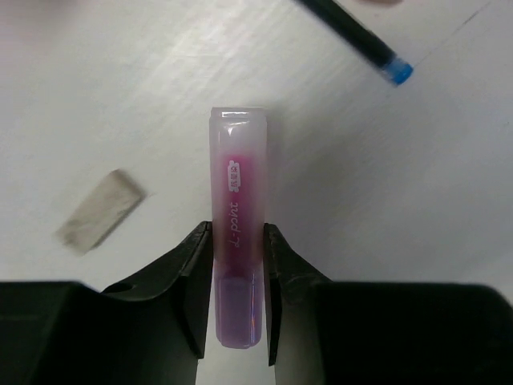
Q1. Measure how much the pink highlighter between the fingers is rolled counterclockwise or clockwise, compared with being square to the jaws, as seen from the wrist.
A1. Clockwise by 1 degree

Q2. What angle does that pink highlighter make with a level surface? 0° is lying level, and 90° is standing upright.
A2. 8 degrees

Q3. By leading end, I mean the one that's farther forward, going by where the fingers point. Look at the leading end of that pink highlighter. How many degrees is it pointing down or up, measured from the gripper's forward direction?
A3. Up by 52 degrees

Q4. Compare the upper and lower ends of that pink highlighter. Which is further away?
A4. Lower

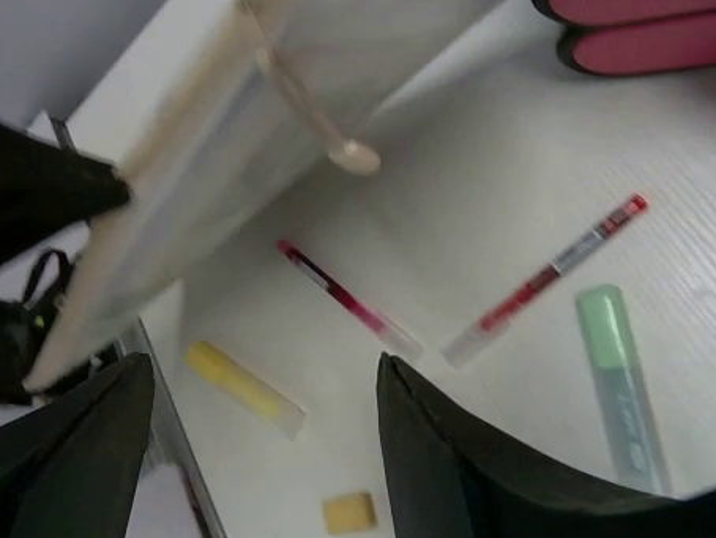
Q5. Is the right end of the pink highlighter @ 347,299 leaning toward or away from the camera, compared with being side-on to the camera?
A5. Toward

